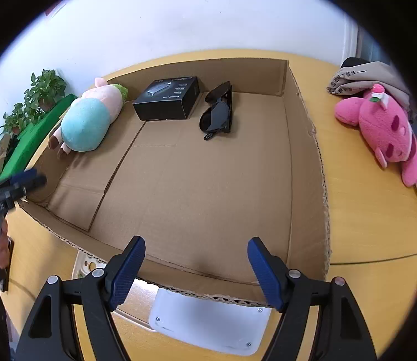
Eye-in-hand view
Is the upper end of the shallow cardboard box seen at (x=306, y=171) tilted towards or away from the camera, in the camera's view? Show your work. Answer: Ends: upper (x=281, y=66); lower (x=302, y=279)
Axis, lower to upper (right, down, forward): [0.23, -0.84, 0.49]
Result: away
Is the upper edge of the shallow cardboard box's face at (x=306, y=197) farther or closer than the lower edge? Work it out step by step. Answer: Normal (right, down, forward): [-0.97, -0.14, 0.21]
Result: farther
